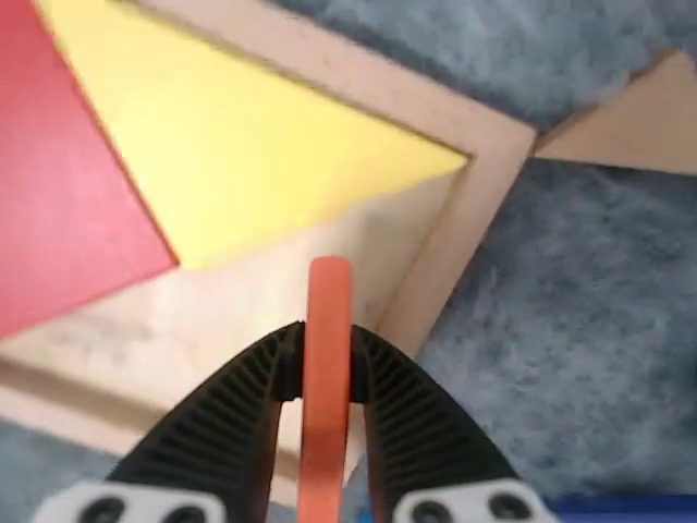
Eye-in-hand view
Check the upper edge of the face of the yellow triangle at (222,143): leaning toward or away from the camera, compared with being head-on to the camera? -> toward the camera
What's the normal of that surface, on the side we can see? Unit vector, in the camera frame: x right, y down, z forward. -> [-0.06, 0.42, -0.91]
